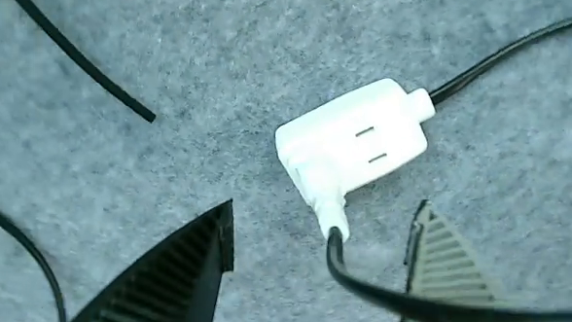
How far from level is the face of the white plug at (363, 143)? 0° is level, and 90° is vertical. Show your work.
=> Normal (right, down, forward): x=-0.02, y=0.27, z=-0.96
Up: x=0.06, y=0.51, z=-0.86
Result: 15°
